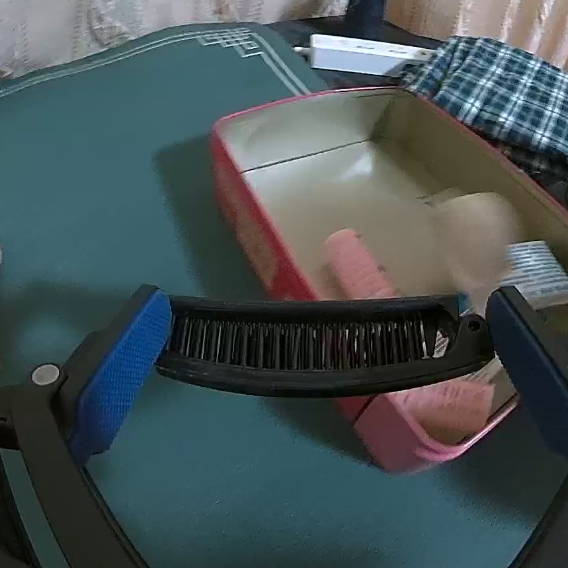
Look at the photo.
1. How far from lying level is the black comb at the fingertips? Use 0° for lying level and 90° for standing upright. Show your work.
Ends: right [490, 329]; left [156, 347]
Axis, left to right (right, down, forward): x=1.00, y=-0.04, z=-0.09
Up: x=0.05, y=-0.54, z=-0.84
Result: 9 deg
